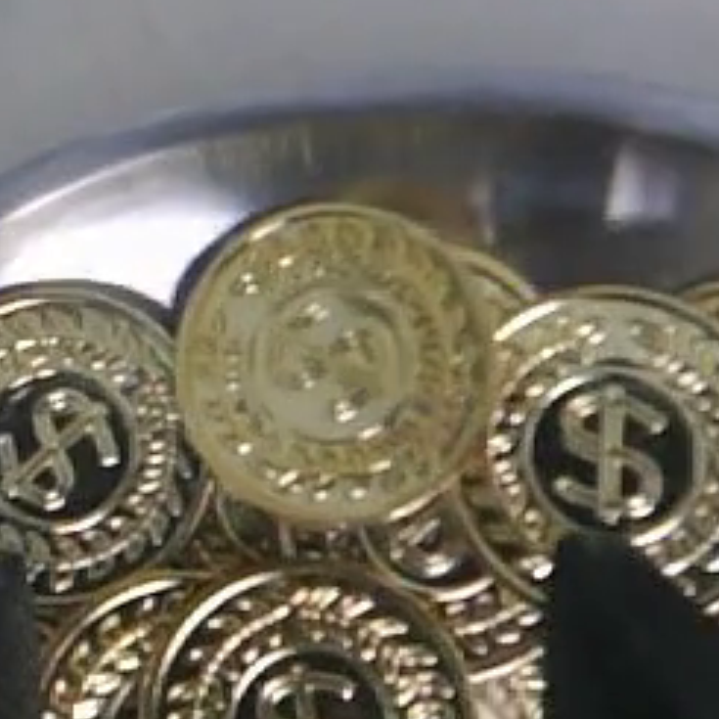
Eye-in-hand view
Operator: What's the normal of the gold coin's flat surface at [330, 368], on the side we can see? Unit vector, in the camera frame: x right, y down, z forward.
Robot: x=-0.11, y=-0.08, z=-0.99
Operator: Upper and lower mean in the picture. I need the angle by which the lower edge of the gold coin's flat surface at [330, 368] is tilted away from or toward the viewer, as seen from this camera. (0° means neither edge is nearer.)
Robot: 4 degrees toward
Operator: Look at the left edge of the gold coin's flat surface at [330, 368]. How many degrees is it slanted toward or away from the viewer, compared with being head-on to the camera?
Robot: 8 degrees away
